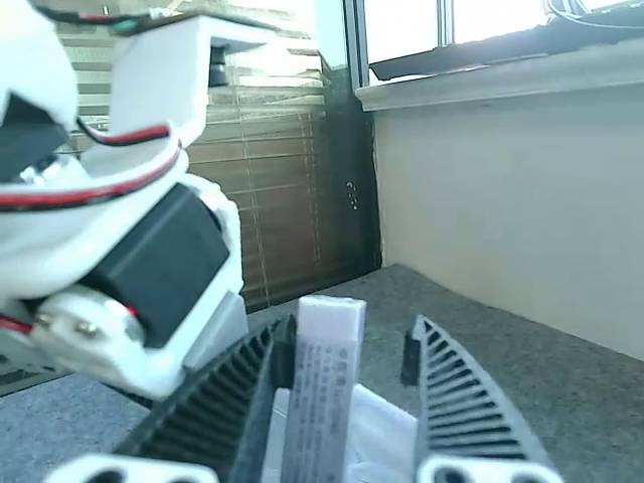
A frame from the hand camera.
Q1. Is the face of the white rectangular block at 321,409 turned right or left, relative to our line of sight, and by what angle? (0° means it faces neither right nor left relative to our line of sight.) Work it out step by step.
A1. Normal (right, down, forward): (-0.21, -0.11, -0.97)
Result: Left by 13°

